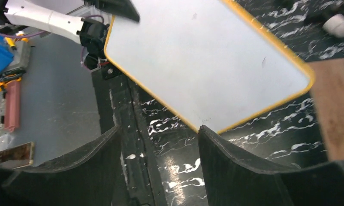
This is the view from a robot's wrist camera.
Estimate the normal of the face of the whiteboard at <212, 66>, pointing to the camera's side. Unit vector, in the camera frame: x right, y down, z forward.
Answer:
(-0.43, 0.59, -0.68)
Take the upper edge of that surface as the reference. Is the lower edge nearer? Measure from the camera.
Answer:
no
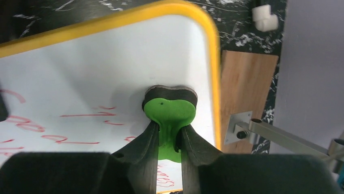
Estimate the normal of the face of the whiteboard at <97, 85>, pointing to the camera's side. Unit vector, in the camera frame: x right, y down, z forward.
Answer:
(0.06, 0.75, -0.66)
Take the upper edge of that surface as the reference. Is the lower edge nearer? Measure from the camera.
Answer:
no
